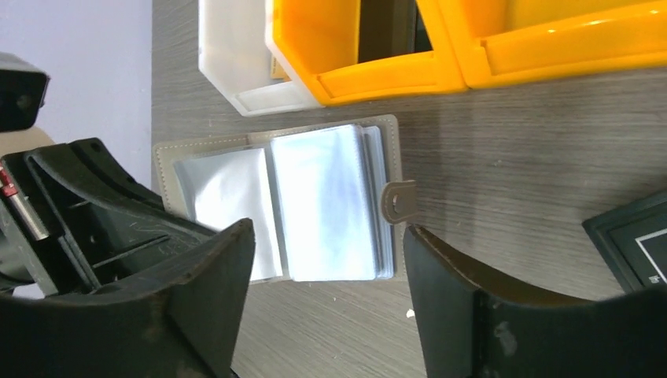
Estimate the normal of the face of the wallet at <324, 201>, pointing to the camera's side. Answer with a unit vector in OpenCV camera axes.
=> (-0.37, 0.06, -0.93)
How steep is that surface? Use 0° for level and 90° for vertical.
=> 23 degrees
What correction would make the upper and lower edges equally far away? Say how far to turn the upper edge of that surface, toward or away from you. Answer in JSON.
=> {"turn": "away", "degrees": 6}
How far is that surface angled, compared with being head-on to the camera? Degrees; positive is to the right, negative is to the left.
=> -23
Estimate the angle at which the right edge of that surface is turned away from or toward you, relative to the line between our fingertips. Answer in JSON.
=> {"direction": "toward", "degrees": 21}
